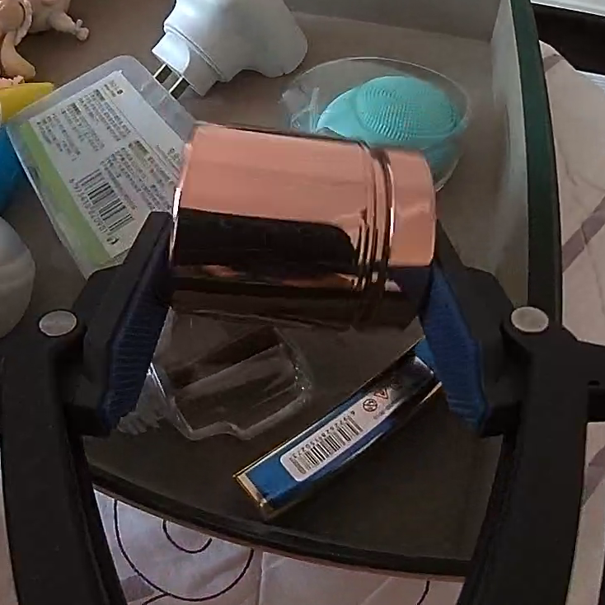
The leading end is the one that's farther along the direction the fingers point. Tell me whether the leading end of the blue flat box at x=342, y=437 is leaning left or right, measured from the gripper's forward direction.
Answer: right
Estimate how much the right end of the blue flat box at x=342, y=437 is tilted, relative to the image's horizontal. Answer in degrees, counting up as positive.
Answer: 37
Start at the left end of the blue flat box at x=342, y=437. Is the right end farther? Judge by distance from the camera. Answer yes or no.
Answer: yes
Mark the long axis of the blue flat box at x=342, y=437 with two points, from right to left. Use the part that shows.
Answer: x=428, y=367 and x=251, y=500
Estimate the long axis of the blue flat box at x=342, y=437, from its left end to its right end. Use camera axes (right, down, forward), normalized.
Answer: (0.78, -0.53, 0.33)
